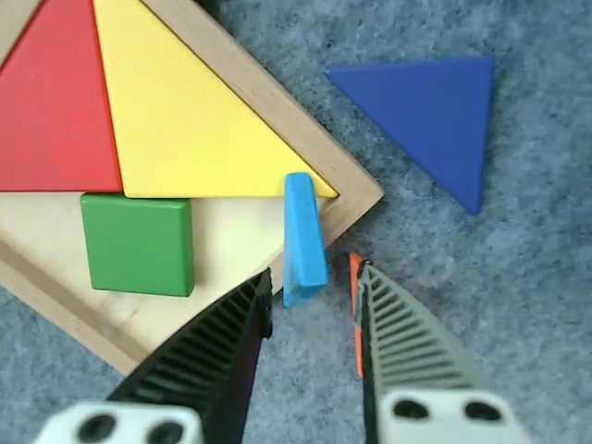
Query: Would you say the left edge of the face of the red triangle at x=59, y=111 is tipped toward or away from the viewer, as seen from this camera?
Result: away from the viewer
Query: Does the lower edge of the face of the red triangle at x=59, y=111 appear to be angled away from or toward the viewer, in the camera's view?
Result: away from the viewer
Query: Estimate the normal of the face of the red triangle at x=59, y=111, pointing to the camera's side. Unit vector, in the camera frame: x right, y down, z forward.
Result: [-0.10, 0.35, -0.93]
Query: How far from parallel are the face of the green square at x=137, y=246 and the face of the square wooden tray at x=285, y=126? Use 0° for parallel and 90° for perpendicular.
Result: 1 deg
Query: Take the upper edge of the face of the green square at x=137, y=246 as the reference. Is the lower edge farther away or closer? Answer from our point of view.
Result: farther away
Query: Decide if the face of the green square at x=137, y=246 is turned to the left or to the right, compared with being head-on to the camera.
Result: to the left
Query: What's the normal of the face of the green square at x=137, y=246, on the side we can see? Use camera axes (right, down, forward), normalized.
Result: [-0.08, 0.34, -0.94]
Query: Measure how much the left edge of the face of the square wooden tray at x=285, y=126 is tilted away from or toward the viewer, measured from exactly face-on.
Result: away from the viewer by 6 deg
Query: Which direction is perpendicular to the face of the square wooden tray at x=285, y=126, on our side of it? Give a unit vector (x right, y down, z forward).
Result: [-0.08, 0.33, -0.94]
